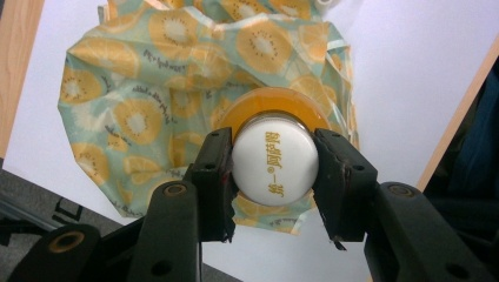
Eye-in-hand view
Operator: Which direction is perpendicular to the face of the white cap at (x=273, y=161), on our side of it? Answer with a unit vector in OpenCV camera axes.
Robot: (-0.08, 0.20, -0.98)
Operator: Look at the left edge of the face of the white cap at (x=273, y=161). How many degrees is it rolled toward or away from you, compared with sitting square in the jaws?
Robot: 5° away
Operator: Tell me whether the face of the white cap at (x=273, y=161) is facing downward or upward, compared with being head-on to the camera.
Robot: down
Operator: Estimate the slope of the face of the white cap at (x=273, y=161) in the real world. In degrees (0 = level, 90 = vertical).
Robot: 6°
